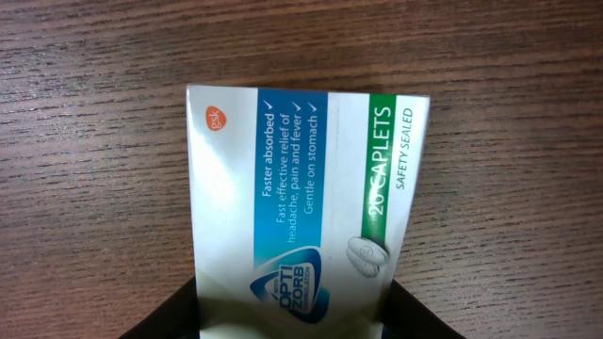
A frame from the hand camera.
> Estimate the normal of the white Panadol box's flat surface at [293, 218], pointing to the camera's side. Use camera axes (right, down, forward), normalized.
[0.00, 0.17, -0.98]
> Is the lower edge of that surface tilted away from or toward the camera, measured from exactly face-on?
away
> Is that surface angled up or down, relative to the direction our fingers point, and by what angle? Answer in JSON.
{"direction": "up", "degrees": 15}
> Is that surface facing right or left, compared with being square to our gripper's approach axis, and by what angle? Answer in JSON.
{"direction": "none", "degrees": 0}
